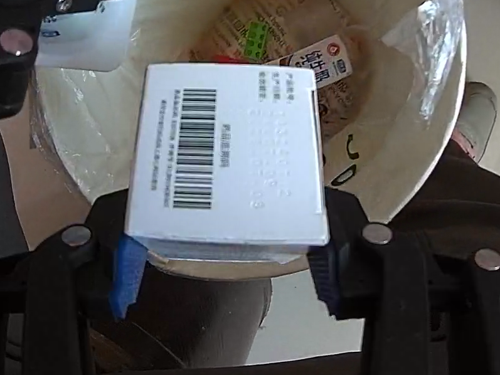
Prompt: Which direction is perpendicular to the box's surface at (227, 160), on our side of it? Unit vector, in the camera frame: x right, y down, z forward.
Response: [0.07, -0.26, -0.96]

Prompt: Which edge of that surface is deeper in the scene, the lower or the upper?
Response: the upper edge

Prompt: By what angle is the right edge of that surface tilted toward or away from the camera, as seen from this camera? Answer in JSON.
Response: {"direction": "away", "degrees": 1}

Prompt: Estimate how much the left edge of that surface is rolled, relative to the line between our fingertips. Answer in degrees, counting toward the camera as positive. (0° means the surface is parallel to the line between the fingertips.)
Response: 1

